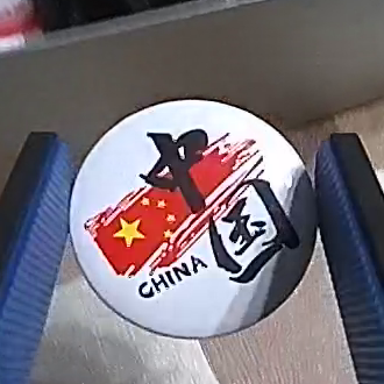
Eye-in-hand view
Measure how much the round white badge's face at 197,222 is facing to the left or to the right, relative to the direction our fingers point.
To the right by 1°.
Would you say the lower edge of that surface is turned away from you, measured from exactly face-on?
No.
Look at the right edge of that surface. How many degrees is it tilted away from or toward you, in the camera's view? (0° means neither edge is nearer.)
Away from me by 2°.
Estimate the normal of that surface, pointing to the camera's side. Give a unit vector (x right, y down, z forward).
[0.02, -0.22, -0.98]
